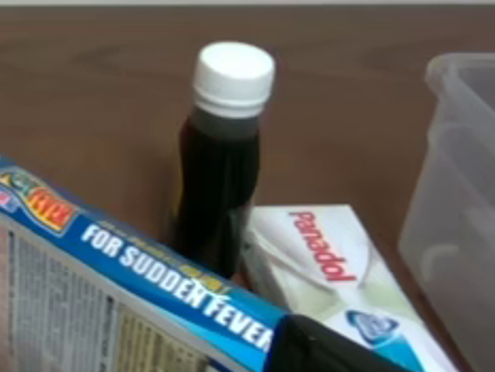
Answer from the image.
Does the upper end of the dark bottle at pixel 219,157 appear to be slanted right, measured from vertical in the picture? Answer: yes
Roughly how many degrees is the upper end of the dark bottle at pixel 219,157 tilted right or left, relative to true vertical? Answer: left by 2°
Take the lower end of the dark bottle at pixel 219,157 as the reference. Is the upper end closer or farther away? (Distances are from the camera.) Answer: closer
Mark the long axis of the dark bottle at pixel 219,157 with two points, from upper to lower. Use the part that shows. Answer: 238,44 and 199,270
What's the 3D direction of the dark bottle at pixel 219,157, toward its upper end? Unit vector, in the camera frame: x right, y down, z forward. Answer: x=0.17, y=-0.84, z=-0.52
